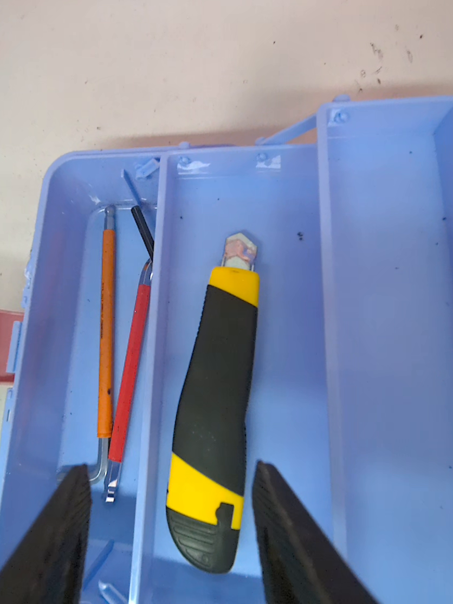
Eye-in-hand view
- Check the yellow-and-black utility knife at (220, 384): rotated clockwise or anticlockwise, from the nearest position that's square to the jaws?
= Clockwise
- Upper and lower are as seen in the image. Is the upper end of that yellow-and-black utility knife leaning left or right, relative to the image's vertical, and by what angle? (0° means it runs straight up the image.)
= Right by 9 deg
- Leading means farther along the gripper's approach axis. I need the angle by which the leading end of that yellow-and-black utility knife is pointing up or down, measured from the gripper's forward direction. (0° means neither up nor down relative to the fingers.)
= Up by 47 deg
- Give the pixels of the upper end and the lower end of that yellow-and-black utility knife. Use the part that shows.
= (244, 233) and (190, 566)
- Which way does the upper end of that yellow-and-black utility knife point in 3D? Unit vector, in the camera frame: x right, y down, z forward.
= (0.17, -0.95, 0.25)
